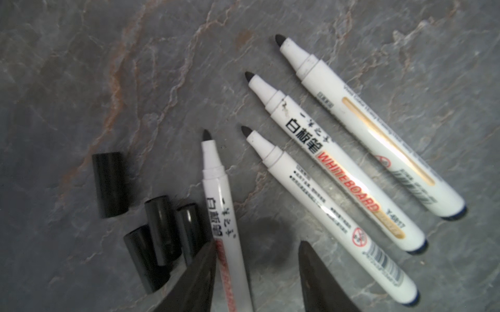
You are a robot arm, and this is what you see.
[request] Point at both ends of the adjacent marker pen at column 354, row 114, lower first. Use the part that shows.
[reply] column 457, row 219 and column 276, row 35
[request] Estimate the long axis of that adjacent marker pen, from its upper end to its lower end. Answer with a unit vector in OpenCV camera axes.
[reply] [0.71, 0.70, -0.05]
